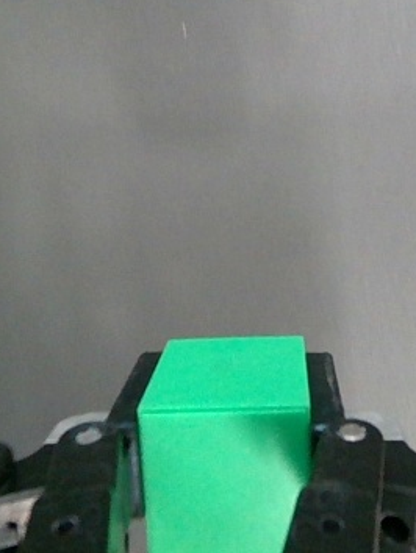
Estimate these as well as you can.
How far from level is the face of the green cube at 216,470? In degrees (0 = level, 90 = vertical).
6 degrees

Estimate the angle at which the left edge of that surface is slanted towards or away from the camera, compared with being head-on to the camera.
away by 3 degrees

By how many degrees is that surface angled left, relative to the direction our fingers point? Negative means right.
-3

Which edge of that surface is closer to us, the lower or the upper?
upper

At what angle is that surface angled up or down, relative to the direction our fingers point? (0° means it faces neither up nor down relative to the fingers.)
down by 4 degrees

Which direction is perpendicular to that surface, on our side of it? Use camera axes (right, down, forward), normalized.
x=-0.06, y=0.30, z=-0.95

